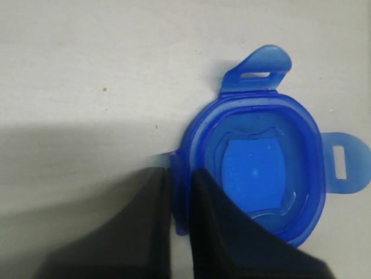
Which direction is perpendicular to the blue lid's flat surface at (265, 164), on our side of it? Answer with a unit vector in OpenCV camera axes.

[0.35, 0.03, -0.94]

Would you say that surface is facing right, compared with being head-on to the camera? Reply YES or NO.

YES

